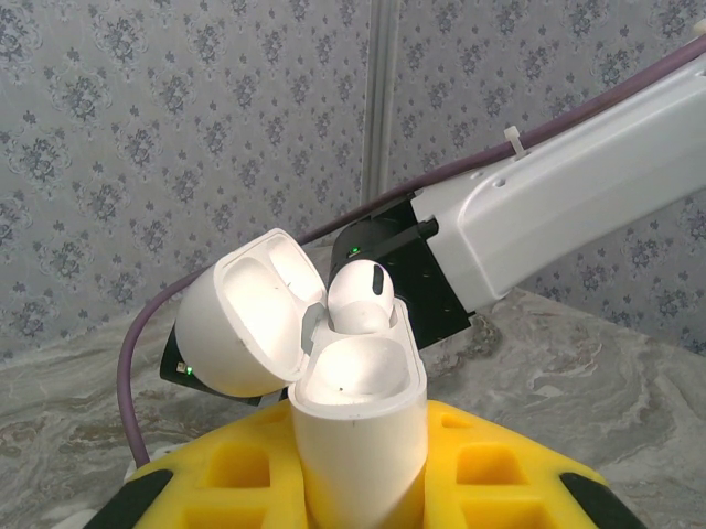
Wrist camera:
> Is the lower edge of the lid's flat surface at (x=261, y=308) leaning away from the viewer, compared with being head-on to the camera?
No
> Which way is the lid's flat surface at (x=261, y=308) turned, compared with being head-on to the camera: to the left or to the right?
Right
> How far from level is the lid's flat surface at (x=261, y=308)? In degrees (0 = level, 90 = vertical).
56°
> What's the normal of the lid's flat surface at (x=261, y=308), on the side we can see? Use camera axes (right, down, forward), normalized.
x=0.85, y=-0.51, z=-0.15
